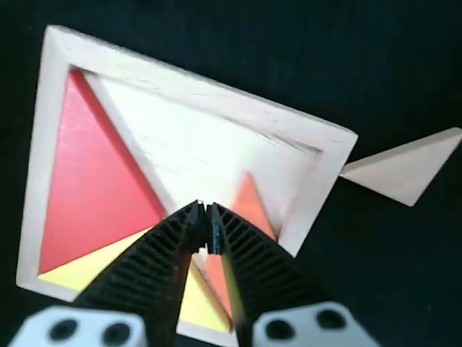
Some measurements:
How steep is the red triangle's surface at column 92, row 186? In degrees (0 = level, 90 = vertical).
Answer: 2°
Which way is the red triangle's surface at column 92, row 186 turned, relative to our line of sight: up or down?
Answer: down
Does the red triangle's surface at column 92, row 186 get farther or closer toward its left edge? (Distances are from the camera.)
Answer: farther
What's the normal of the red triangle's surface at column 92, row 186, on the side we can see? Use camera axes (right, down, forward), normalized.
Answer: (-0.08, 0.34, -0.94)
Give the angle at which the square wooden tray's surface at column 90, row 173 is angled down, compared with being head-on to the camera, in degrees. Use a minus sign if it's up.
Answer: 23
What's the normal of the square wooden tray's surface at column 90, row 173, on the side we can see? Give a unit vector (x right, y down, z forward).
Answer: (-0.05, 0.35, -0.94)
